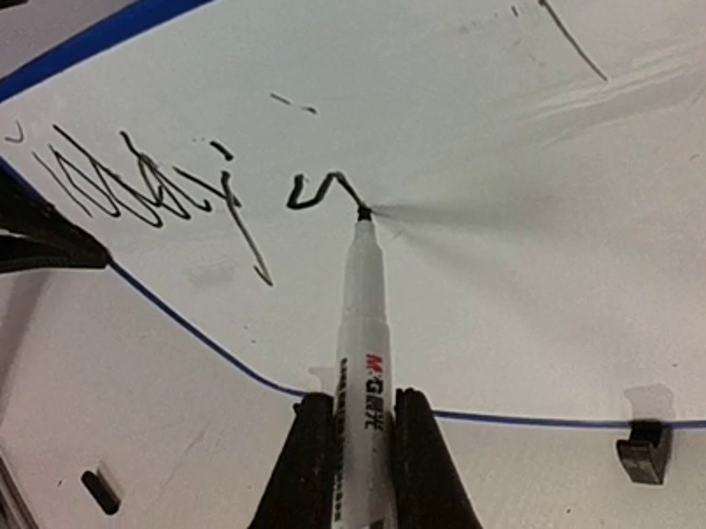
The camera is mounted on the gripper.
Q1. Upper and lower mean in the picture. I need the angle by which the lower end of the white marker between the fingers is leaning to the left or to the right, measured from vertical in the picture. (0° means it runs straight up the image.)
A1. 1° left

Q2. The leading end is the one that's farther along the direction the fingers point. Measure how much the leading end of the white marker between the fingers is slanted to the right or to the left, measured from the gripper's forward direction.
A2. 1° right

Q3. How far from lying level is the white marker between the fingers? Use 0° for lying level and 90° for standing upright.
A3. 26°

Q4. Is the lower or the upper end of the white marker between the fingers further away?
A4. Upper

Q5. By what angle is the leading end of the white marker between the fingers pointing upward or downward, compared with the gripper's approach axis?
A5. 3° down

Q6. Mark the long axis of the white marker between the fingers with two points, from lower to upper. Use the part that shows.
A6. x=360, y=528 and x=367, y=209

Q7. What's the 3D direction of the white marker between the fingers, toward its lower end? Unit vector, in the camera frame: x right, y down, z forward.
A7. (-0.03, 0.61, -0.79)

